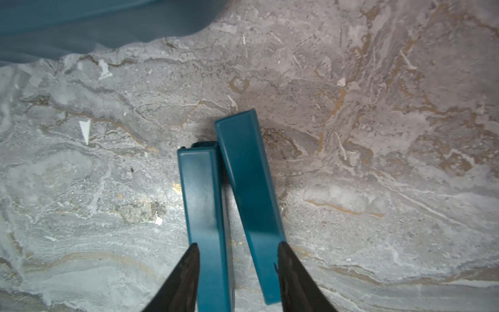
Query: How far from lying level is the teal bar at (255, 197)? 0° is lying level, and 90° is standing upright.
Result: 0 degrees
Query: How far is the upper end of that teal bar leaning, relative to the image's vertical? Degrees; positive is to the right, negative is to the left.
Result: -12
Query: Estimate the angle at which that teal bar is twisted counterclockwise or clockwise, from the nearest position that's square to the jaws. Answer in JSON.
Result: {"direction": "CCW", "degrees": 14}
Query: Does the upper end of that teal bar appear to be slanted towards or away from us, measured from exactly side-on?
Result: Towards
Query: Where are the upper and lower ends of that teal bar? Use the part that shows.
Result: (237, 113) and (277, 302)
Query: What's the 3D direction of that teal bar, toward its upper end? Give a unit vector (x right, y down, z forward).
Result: (-0.22, -0.95, -0.20)
